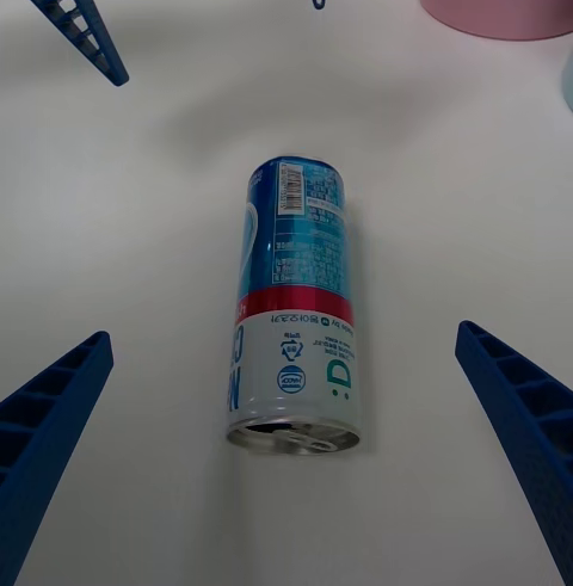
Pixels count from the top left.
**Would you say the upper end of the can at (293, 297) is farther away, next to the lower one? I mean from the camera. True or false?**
True

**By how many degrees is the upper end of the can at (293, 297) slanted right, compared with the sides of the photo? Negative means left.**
2

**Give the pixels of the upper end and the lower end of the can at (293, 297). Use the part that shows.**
(298, 156) and (287, 453)

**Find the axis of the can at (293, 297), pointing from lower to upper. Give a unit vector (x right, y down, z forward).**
[0.04, -0.89, 0.46]

